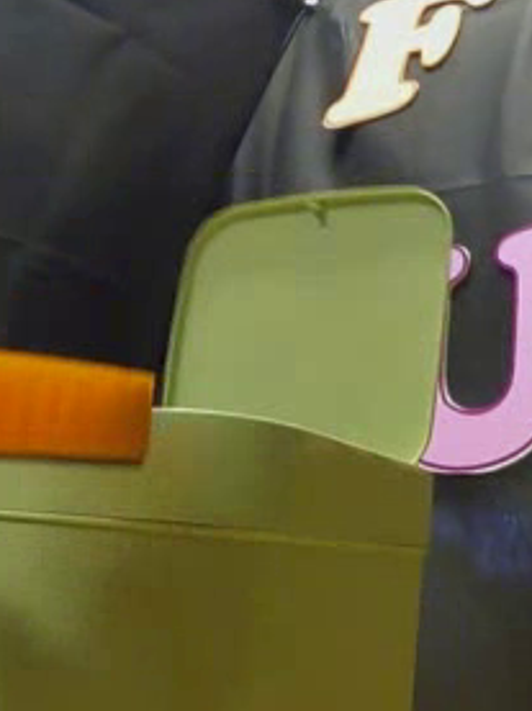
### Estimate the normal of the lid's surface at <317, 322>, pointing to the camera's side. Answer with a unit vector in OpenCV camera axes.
(-0.50, -0.18, -0.84)

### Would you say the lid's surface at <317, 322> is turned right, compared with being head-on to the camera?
No.

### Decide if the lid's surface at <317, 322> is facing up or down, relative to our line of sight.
Up.

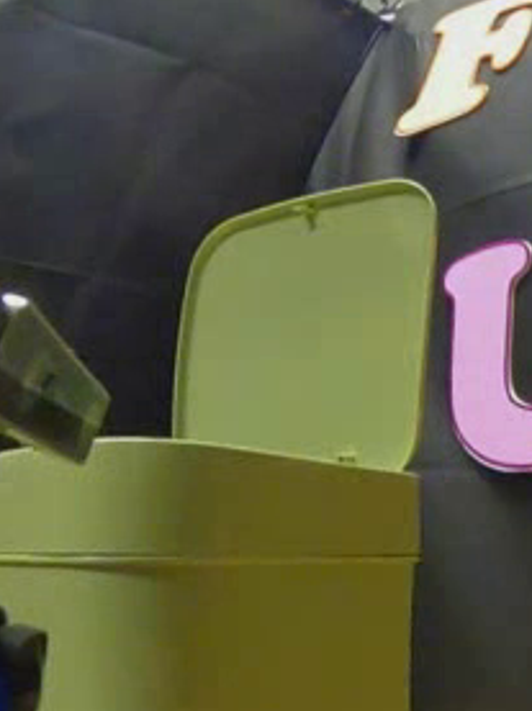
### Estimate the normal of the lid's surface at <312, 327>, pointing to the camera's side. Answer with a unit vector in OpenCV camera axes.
(-0.65, -0.15, -0.75)

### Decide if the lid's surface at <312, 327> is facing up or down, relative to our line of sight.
Up.

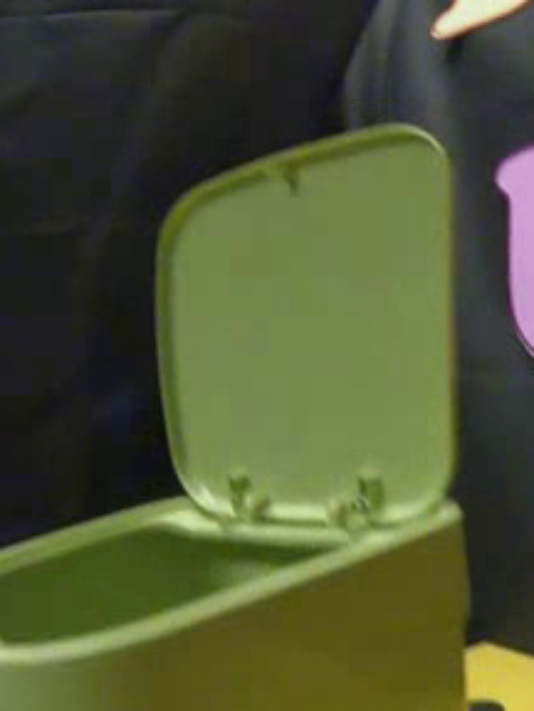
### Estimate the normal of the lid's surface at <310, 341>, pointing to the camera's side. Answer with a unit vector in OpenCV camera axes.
(-0.71, 0.09, -0.70)

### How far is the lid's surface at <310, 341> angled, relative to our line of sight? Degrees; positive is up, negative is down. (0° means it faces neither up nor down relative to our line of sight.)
-5

